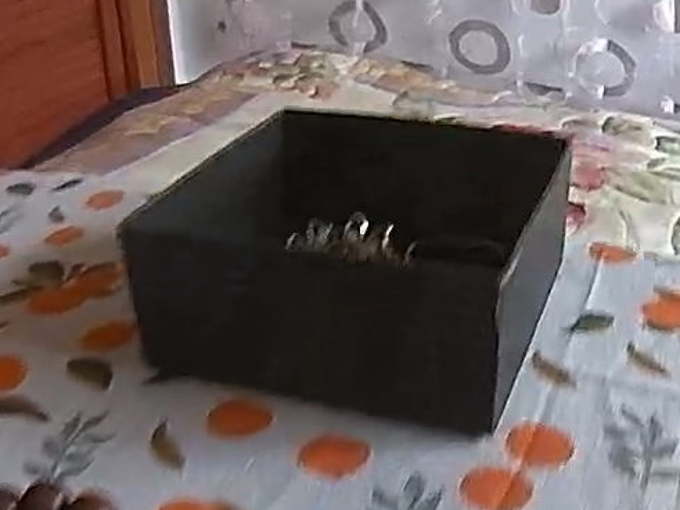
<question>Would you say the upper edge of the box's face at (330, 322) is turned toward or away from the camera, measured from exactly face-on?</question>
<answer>Toward the camera.</answer>
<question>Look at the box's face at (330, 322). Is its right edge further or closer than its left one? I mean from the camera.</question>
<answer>Closer.</answer>
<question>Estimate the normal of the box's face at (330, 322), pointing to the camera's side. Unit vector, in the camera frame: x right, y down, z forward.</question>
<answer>x=-0.38, y=0.44, z=-0.81</answer>
